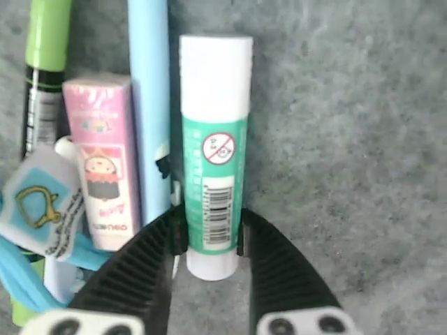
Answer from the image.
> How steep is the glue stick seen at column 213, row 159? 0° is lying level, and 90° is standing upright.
3°
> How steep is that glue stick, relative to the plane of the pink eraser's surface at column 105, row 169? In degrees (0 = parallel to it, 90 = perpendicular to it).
0°
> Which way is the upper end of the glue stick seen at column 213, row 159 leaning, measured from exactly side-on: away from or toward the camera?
toward
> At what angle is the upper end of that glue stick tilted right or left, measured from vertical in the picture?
0°
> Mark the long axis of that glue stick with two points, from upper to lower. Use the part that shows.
column 213, row 34 and column 213, row 280
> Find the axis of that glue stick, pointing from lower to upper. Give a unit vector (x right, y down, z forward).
[0.02, -0.88, -0.47]
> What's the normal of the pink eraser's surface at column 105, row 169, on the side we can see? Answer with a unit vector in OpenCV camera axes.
[0.00, 0.48, -0.88]
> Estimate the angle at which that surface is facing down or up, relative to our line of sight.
down by 31°
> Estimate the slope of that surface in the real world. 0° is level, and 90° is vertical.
4°
